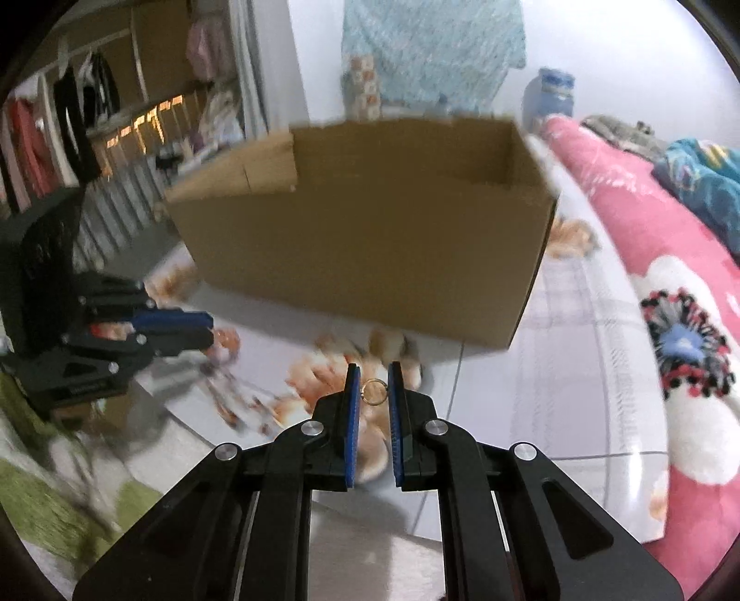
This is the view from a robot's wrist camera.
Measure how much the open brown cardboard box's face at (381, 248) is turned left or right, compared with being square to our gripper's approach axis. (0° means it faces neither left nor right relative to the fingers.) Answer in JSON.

{"direction": "left", "degrees": 24}

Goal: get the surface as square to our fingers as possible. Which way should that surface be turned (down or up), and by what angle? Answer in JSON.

{"turn": "up", "degrees": 32}

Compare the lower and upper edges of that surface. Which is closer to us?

the upper edge

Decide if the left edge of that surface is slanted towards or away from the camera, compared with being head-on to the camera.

away

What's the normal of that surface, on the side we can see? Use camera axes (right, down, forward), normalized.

[-0.37, 0.67, -0.64]

